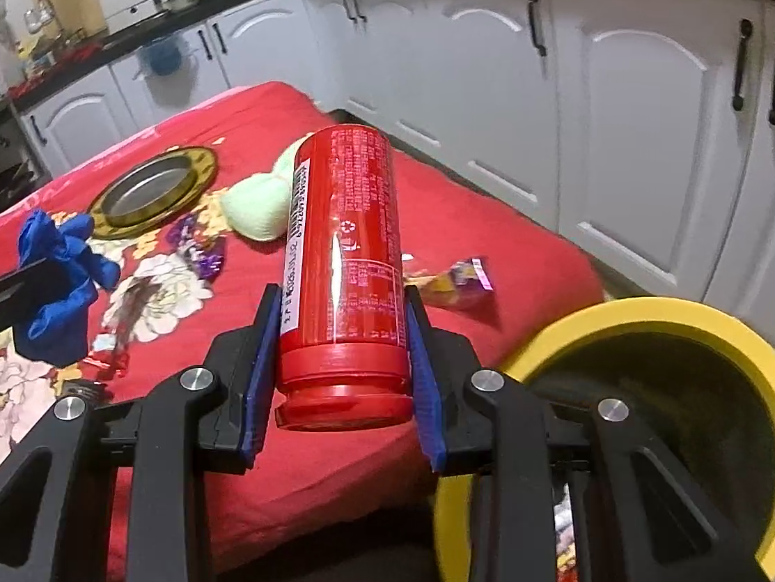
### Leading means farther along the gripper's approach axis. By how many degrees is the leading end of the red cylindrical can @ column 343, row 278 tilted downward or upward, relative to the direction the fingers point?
36° upward

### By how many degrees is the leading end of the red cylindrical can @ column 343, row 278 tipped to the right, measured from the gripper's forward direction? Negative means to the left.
0

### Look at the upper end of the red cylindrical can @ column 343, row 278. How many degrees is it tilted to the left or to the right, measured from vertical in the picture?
0°

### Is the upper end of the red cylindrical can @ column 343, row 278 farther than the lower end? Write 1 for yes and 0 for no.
1

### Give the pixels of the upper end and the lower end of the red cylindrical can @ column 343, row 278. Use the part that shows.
column 343, row 125 and column 343, row 430

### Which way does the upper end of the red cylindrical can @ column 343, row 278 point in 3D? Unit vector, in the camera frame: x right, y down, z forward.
x=-0.06, y=-0.90, z=0.44

